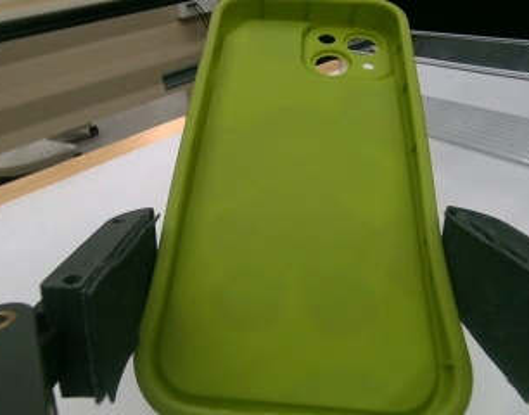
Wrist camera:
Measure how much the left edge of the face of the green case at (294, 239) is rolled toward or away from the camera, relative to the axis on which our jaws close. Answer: 0 degrees
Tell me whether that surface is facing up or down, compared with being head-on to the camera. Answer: up
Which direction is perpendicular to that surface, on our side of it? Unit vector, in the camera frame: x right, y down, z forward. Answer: x=0.02, y=-0.49, z=-0.87
